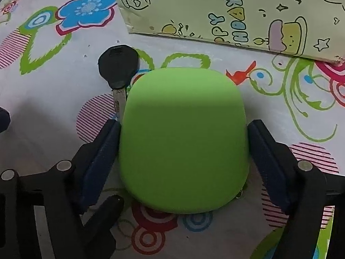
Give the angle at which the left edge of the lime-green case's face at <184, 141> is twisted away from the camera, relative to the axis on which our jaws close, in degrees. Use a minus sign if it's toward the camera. 0
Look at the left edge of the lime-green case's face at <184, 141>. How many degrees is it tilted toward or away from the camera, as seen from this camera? 0 deg
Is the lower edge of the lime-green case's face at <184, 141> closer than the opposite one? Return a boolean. true
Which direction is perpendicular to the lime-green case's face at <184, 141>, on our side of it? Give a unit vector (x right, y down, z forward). [-0.04, -0.39, -0.92]
